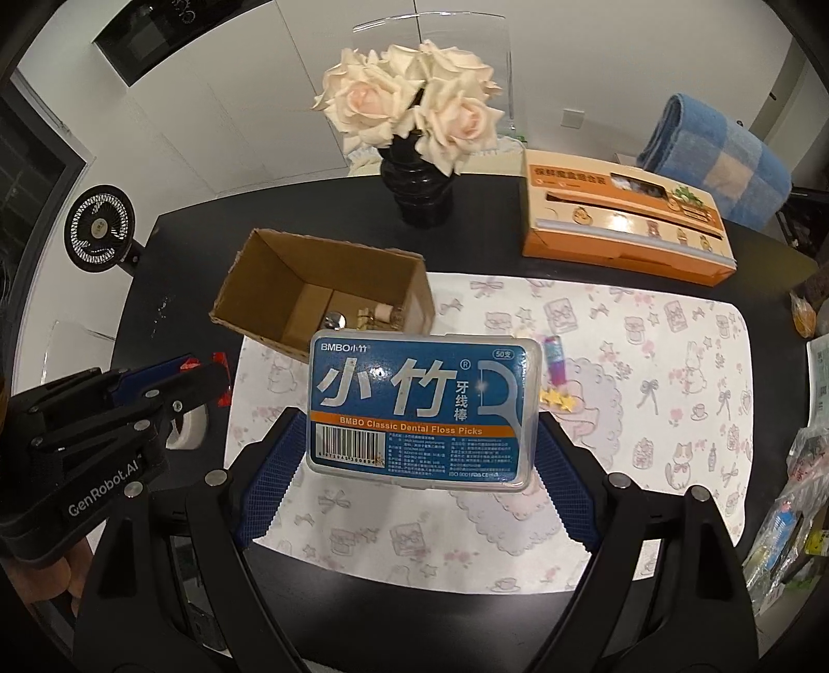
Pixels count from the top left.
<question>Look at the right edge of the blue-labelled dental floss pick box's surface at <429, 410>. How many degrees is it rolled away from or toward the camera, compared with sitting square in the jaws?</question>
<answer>toward the camera by 8 deg</answer>
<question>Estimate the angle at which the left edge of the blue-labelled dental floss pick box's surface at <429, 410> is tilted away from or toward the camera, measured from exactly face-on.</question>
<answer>away from the camera by 6 deg</answer>
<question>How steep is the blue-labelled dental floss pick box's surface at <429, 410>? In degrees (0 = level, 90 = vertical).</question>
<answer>10 deg</answer>
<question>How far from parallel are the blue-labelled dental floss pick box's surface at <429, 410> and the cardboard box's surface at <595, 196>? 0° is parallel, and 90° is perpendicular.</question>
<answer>9 deg</answer>
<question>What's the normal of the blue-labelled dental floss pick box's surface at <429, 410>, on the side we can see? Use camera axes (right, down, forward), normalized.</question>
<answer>[-0.14, -0.10, -0.98]</answer>
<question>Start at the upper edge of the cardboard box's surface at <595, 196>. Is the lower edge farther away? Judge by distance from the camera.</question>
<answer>no</answer>
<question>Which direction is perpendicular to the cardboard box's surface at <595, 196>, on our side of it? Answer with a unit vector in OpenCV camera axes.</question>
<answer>[-0.15, -0.24, -0.96]</answer>
